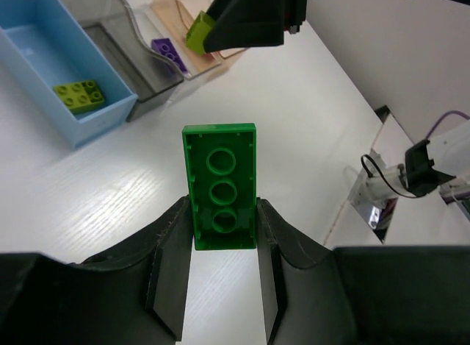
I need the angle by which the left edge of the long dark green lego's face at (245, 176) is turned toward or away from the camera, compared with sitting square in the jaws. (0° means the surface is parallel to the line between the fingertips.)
away by 2 degrees
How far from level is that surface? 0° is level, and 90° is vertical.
54 degrees
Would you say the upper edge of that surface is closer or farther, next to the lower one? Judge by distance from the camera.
closer
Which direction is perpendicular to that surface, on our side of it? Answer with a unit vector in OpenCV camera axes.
(-0.03, 0.37, -0.93)
